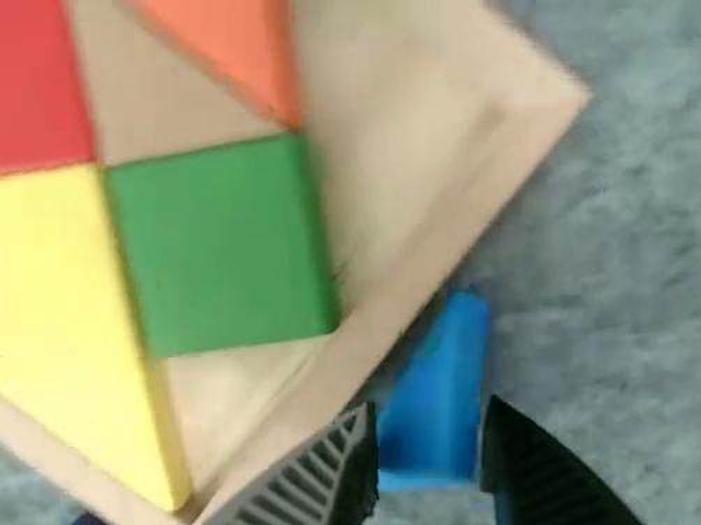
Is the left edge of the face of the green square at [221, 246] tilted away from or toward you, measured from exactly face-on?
away

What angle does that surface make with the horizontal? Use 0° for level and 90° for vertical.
1 degree

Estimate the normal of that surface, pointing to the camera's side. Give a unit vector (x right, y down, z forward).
(-0.23, 0.15, -0.96)

